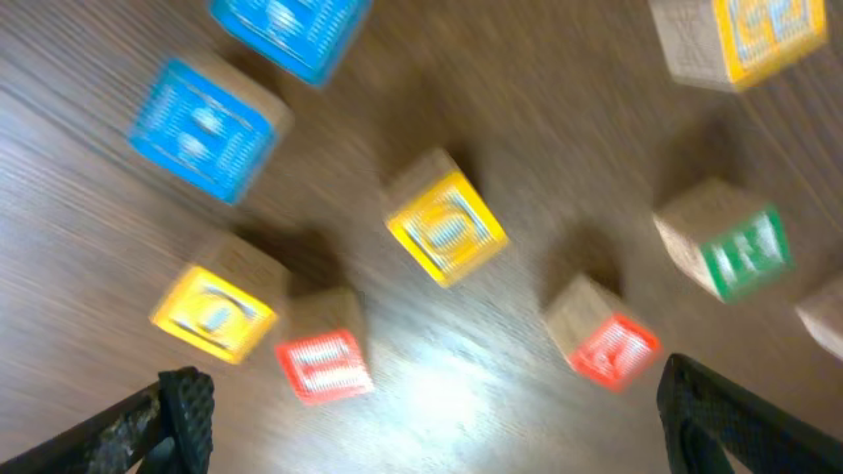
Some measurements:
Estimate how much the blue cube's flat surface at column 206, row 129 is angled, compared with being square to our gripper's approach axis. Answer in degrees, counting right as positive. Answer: 8
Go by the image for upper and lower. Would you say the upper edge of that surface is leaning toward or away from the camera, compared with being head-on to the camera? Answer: toward
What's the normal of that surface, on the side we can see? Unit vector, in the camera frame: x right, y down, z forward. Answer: x=0.13, y=0.44, z=-0.89
